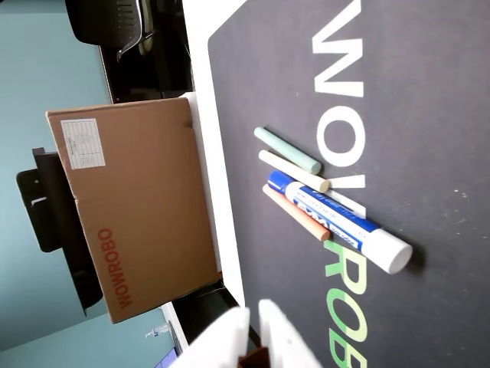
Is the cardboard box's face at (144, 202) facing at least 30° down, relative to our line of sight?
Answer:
no
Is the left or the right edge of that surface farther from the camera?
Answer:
the right edge
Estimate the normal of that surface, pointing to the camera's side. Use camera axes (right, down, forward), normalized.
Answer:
(0.51, 0.20, -0.84)
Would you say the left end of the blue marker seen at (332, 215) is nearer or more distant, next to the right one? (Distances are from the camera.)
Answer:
more distant
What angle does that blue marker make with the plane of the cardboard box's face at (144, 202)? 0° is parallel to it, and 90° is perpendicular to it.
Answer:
79°
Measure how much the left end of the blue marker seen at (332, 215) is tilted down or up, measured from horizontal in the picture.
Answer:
up by 34°
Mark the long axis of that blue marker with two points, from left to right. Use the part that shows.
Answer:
(270, 175) and (405, 264)
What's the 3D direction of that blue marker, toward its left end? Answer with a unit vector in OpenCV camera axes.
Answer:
(-0.46, -0.38, 0.80)
